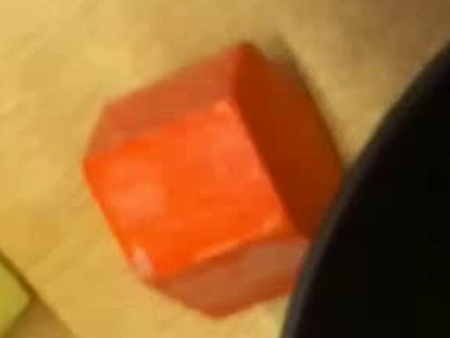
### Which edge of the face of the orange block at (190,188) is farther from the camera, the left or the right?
The left edge.

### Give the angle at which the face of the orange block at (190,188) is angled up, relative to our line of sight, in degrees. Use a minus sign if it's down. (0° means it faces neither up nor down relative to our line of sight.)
-4

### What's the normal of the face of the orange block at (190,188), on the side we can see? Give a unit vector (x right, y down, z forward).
x=-0.38, y=0.05, z=-0.92

